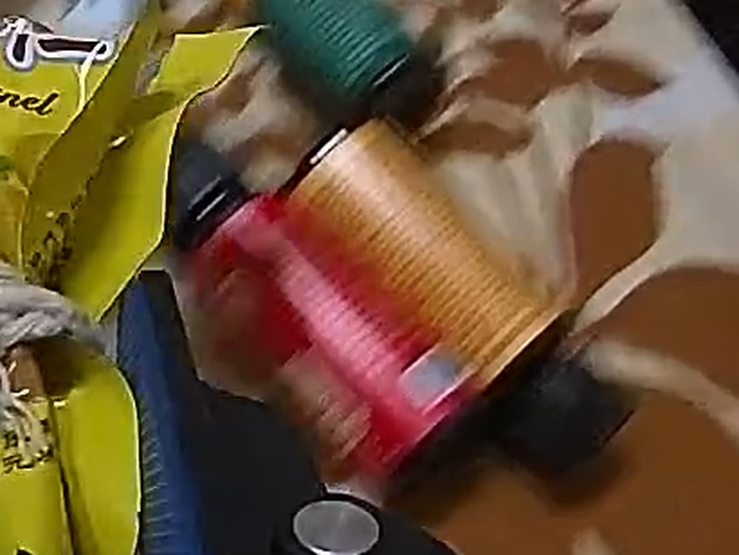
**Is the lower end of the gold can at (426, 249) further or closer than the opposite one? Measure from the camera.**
Closer.

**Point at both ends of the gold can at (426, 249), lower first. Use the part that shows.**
(525, 358) and (325, 141)

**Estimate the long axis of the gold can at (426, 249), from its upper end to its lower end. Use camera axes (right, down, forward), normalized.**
(0.65, 0.72, -0.24)

